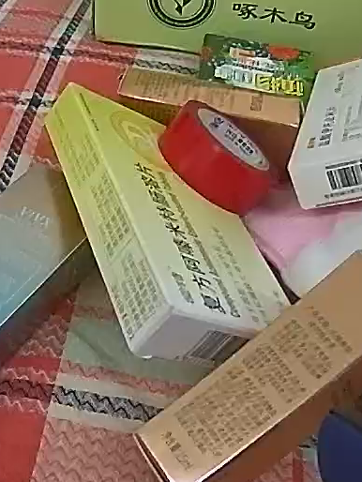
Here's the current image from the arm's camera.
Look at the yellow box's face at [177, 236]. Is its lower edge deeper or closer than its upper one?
closer
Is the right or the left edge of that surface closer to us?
left
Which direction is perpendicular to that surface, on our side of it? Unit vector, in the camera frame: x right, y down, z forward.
(0.60, -0.69, -0.40)
